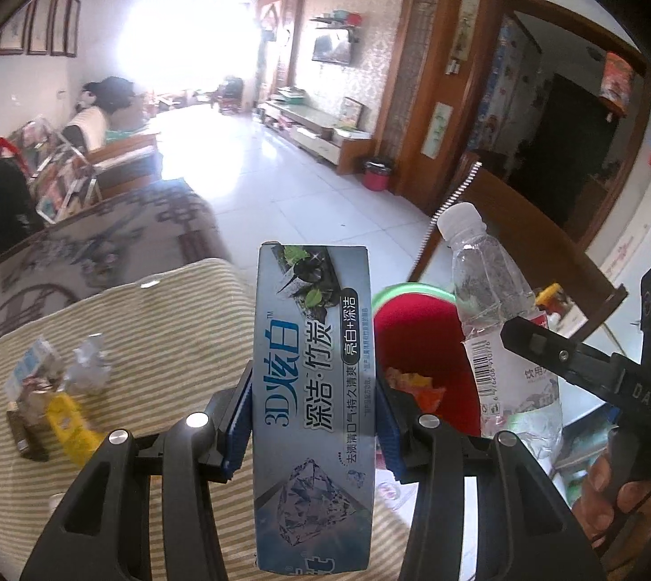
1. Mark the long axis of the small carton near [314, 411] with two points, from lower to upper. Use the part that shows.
[313, 575] and [315, 242]
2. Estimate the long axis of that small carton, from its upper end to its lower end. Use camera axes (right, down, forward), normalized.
(0.01, 0.93, -0.38)
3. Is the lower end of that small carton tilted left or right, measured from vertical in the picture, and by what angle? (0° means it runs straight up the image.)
0 degrees
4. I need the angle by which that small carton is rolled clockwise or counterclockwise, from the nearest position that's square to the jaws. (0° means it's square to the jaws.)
0 degrees
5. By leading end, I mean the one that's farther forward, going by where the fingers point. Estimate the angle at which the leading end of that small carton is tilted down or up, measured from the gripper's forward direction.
up by 55 degrees
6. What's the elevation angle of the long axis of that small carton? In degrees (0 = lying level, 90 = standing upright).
19 degrees
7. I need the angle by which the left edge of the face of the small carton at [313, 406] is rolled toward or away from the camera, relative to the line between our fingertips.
toward the camera by 3 degrees
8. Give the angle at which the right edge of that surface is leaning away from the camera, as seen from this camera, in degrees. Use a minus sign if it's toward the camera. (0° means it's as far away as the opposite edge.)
4
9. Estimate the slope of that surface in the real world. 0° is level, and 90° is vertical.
20 degrees
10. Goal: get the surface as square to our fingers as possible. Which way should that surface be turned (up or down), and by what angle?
turn it down by 35 degrees
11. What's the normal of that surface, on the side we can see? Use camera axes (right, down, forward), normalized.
(0.11, -0.37, -0.92)
